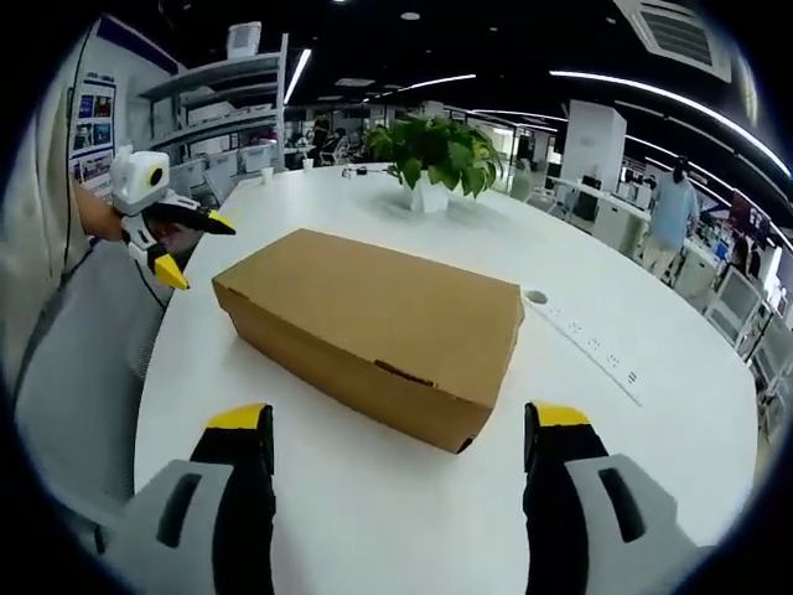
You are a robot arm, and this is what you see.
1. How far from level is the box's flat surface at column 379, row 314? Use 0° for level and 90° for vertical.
0°
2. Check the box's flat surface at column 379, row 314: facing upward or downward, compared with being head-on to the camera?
Up
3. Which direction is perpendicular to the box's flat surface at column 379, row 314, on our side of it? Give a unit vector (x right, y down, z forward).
x=0.03, y=-0.81, z=-0.59
